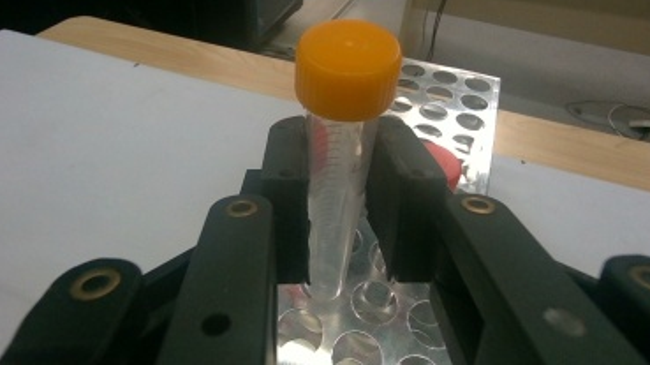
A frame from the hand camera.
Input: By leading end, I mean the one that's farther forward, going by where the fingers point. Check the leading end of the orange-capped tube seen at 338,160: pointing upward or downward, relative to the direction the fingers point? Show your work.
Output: Ends: lower 324,301; upper 352,19
Axis, upper to lower (right, down, forward): x=-0.04, y=0.61, z=0.79
Fingers: x=-0.04, y=-0.38, z=0.92
Result: Downward
